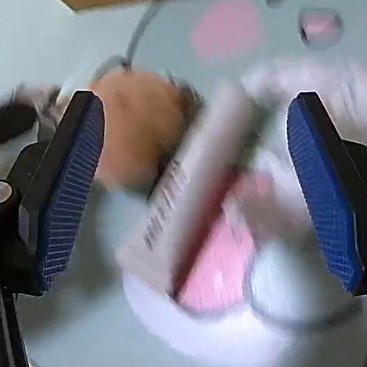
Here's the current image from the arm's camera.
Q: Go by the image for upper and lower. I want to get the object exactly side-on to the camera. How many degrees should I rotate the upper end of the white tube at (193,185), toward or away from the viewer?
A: 0°
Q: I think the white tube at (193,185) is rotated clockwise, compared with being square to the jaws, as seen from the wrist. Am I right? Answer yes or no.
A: yes
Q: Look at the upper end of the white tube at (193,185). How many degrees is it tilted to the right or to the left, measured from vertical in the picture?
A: to the right by 28°
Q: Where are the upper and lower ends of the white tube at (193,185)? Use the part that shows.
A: (244,86) and (140,282)
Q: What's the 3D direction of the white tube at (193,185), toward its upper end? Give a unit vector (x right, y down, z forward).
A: [0.46, -0.89, -0.01]
